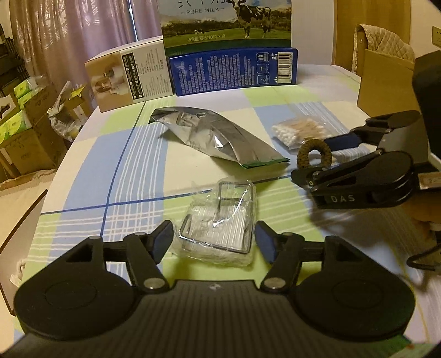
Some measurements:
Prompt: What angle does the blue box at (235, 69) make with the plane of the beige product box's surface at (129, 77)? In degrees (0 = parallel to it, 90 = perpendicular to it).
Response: 4°.

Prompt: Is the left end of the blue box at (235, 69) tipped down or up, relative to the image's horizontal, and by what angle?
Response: Down by 5°.

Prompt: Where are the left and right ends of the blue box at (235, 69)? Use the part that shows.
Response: (171, 78) and (299, 67)

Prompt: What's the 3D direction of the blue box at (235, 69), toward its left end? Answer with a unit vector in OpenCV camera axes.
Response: (-0.99, 0.15, -0.04)

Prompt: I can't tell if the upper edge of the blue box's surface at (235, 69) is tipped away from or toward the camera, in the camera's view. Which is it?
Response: Toward the camera.

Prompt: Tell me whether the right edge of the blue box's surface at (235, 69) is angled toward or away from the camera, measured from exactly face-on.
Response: Away from the camera.

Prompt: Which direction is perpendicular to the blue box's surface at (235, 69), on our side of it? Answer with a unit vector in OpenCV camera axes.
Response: (0.13, 0.68, -0.72)

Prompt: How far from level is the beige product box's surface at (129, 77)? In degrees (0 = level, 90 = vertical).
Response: 89°.

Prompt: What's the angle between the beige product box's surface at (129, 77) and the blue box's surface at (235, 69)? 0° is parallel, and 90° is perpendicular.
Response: 4°.

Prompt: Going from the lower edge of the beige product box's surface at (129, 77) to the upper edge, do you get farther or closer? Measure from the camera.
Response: Closer.

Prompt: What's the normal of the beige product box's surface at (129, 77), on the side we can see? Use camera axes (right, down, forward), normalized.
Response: (0.21, 0.68, -0.70)

